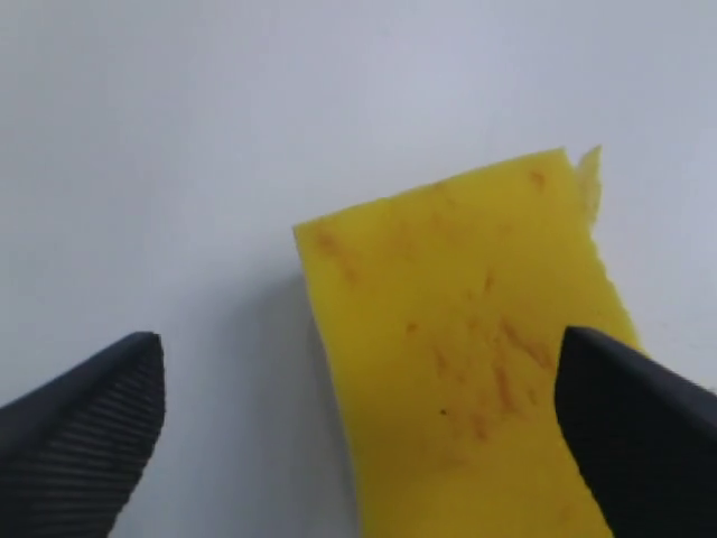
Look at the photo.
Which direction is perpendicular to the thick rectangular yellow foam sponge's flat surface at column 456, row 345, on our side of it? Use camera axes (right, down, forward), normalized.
x=-0.09, y=-0.17, z=-0.98
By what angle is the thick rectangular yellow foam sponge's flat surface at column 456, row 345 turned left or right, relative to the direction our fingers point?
6 deg left
